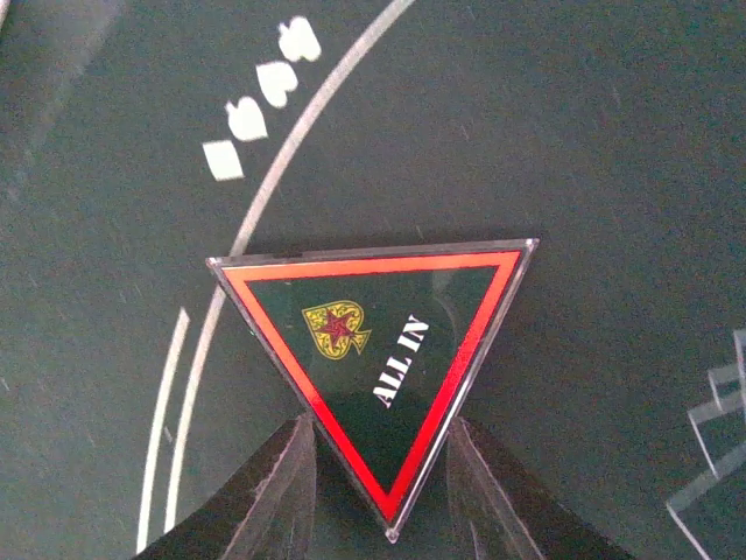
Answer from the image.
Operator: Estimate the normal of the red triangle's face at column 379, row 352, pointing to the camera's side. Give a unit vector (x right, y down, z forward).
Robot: [0.03, -0.02, -1.00]
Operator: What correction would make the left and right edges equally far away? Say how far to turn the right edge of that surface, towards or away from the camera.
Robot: Turn it 2° towards the camera.
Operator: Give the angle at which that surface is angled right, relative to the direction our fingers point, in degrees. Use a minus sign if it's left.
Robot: 3
